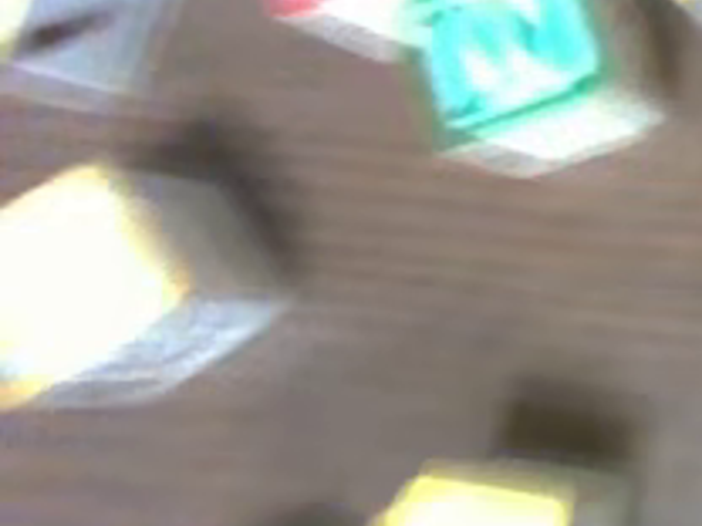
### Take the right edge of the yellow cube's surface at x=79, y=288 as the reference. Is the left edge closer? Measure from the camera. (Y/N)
N

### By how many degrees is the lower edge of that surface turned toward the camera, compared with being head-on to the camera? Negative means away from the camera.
1

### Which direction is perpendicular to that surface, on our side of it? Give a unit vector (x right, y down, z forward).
[-0.53, -0.04, -0.85]

